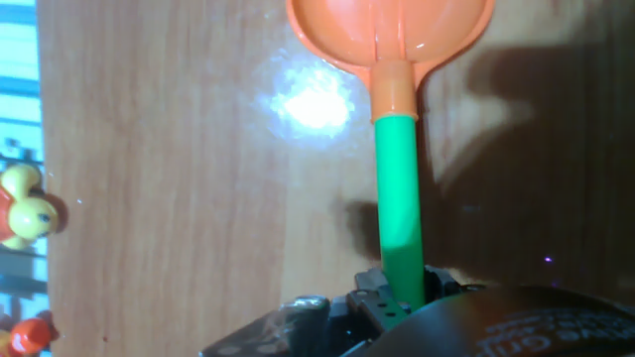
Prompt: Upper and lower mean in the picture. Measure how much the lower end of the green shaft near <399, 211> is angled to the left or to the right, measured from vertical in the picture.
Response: right by 4 degrees

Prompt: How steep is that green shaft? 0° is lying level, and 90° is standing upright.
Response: 18 degrees

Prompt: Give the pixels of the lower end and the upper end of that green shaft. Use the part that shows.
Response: <406, 310> and <392, 115>

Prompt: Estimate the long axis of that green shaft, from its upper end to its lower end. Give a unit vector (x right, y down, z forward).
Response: (0.04, 0.99, -0.15)

